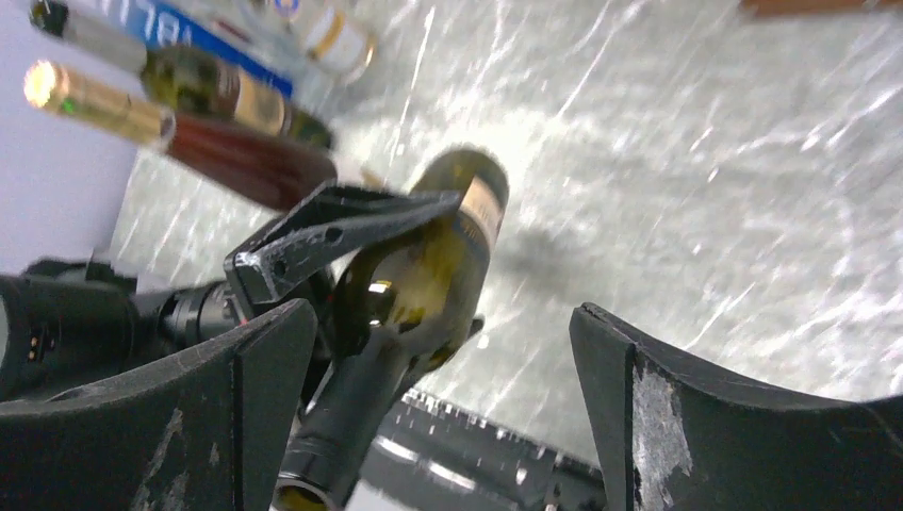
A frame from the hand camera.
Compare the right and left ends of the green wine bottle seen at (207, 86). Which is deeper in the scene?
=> right
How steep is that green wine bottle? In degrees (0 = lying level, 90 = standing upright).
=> 81°
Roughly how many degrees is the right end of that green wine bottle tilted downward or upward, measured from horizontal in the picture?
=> down by 23°
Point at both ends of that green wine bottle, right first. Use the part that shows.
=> (334, 139) and (30, 12)
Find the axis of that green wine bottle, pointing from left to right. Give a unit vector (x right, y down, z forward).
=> [0.55, 0.11, 0.82]
